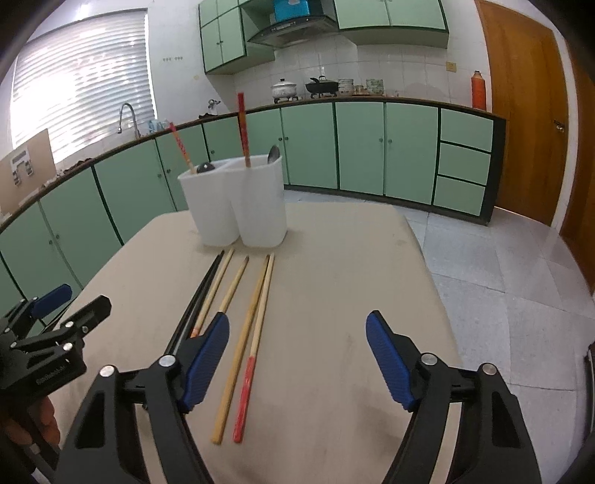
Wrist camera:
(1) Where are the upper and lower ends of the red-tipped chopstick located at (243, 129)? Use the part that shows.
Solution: (240, 92) and (247, 167)
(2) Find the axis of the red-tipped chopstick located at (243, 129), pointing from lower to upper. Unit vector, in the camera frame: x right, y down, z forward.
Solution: [0.05, -0.56, -0.83]
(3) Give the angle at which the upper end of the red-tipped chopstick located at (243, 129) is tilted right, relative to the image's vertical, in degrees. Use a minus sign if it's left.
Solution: -6
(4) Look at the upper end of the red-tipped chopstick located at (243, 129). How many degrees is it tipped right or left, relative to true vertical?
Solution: 3 deg right
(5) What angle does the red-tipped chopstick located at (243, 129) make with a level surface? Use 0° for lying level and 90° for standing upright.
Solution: 64 deg
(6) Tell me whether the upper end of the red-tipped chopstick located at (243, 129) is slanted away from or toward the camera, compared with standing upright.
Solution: toward the camera
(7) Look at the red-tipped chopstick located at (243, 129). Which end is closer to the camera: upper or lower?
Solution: the upper end
